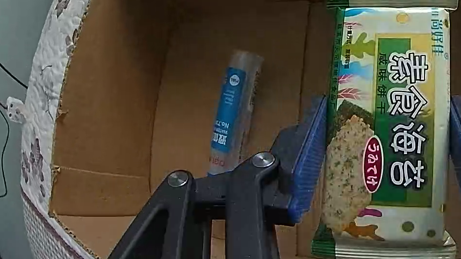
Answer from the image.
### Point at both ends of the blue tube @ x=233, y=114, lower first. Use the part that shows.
x=221, y=178 and x=249, y=52

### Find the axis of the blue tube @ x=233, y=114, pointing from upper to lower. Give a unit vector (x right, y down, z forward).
x=-0.24, y=0.97, z=0.00

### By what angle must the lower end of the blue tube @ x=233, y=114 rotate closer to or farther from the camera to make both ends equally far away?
Turn it 3 degrees farther from the camera.

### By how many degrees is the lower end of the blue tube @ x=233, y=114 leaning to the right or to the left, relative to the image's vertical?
12 degrees left.

